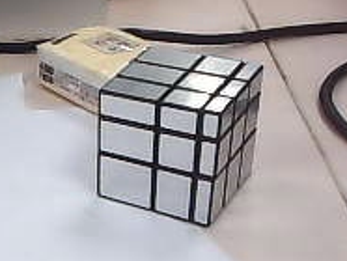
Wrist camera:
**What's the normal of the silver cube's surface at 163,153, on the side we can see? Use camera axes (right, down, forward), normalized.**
x=-0.39, y=0.42, z=-0.82

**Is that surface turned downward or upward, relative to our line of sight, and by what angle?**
29° down

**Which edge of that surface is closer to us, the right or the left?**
right

